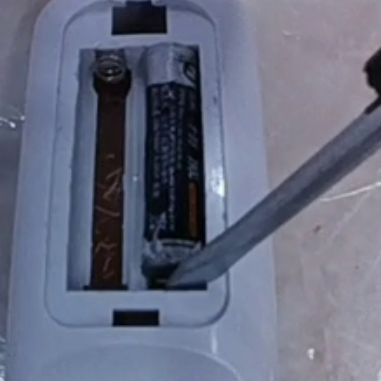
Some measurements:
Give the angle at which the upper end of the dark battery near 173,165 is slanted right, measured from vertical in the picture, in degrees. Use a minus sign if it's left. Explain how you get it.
Ends: upper 171,44; lower 174,286
Result: -1

